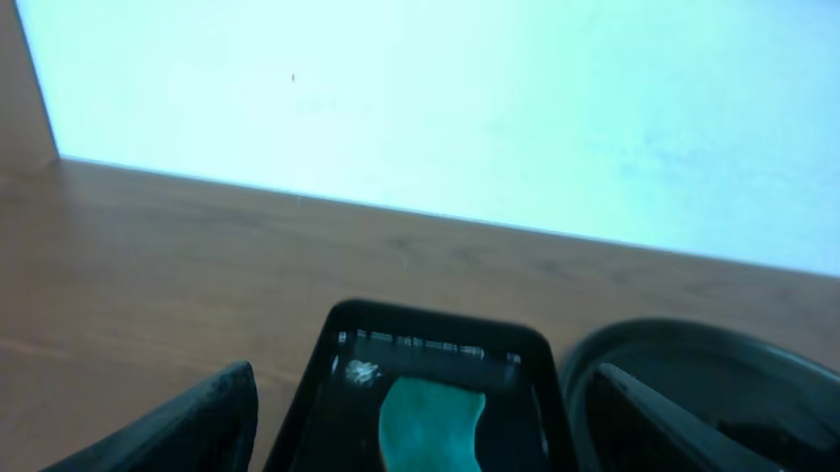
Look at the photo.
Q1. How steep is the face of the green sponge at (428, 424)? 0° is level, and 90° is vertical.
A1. 6°

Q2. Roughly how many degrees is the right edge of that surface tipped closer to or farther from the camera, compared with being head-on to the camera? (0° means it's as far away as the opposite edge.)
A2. 6° farther from the camera

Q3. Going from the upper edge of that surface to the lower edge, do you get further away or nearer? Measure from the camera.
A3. nearer

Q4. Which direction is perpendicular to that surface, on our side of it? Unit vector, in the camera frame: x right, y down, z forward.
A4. (0.07, -0.82, -0.57)

